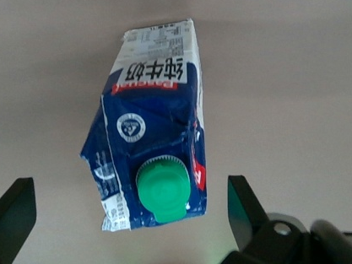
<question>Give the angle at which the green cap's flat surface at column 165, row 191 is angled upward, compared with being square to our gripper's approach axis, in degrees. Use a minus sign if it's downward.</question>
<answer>-3</answer>
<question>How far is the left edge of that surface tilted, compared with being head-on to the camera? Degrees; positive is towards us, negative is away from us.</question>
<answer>9</answer>
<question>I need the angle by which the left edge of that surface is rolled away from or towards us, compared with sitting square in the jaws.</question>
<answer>5° towards.</answer>
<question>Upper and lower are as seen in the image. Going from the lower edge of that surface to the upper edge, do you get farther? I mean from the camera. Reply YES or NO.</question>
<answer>NO</answer>
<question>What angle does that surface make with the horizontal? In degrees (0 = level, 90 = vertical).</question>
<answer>18°.</answer>
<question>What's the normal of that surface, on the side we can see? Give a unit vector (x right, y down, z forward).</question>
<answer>[0.17, 0.36, -0.92]</answer>
